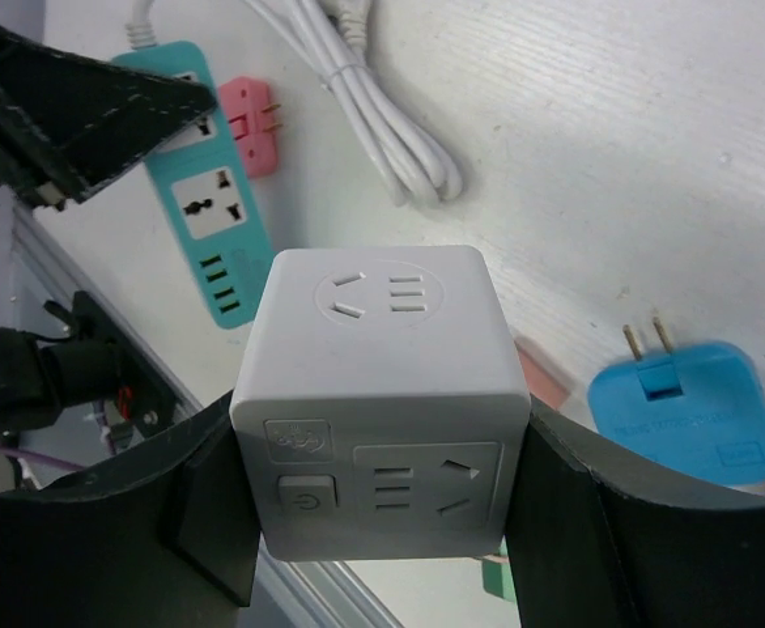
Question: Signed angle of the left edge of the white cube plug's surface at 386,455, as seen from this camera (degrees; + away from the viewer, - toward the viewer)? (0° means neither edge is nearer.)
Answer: -2

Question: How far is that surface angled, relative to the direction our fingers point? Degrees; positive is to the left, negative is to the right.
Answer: -2

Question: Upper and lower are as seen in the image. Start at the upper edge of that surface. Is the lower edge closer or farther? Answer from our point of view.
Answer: Farther

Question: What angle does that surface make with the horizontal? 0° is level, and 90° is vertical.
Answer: 44°

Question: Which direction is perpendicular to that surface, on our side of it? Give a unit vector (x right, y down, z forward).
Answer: x=0.02, y=0.53, z=-0.85

